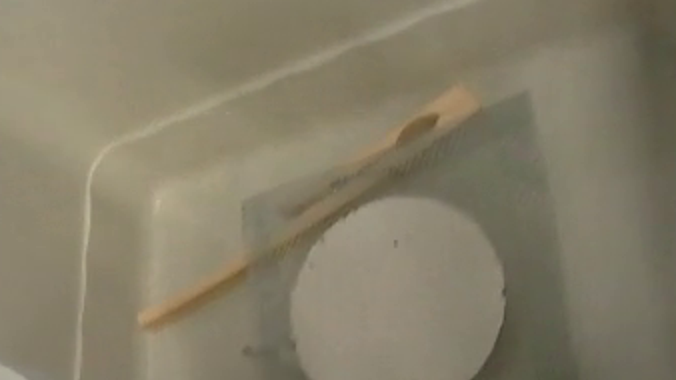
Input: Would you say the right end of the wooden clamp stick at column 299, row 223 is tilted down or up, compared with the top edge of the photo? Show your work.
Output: Ends: right column 473, row 94; left column 146, row 336
Result: Up.
